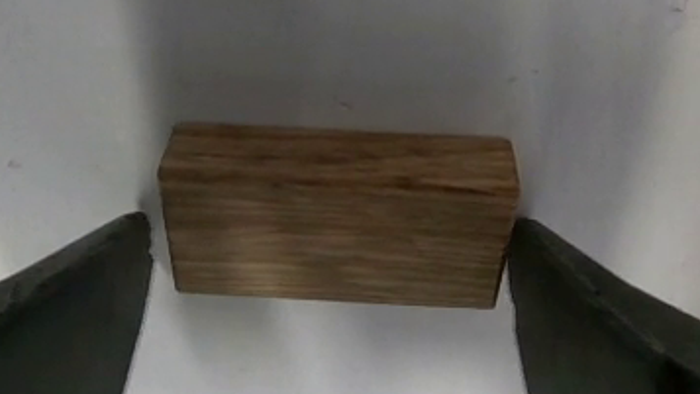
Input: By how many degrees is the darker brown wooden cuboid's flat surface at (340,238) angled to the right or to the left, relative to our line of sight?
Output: left by 4°
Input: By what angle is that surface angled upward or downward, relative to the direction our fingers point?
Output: up by 14°
